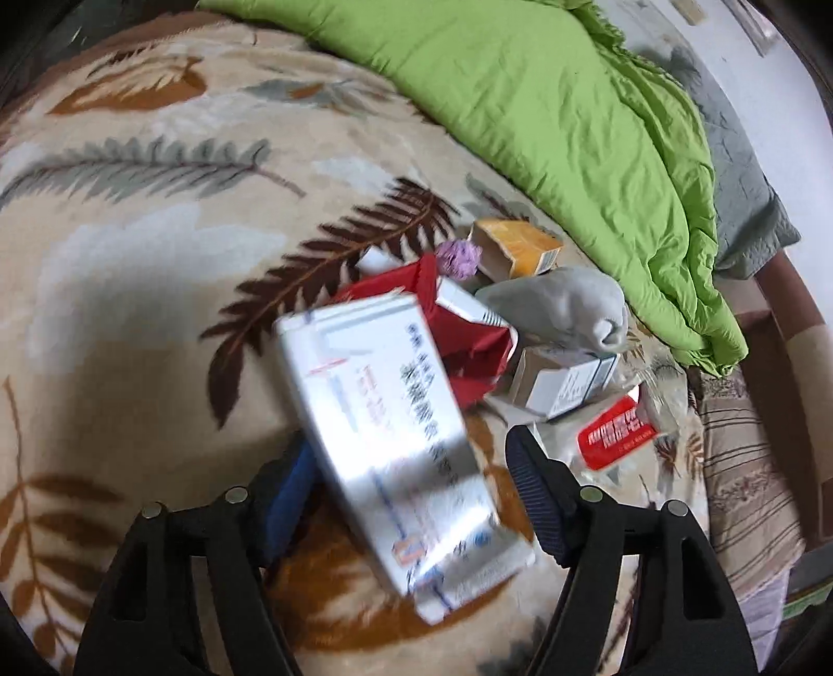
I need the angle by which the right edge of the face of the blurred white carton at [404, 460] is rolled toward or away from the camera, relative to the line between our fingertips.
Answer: 26 degrees away
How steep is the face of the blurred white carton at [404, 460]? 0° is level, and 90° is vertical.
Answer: 15 degrees
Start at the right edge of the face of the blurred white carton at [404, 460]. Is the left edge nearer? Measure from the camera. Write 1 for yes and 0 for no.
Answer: 1
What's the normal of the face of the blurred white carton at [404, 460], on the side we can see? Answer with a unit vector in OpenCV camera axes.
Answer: x=0.45, y=-0.20, z=-0.87
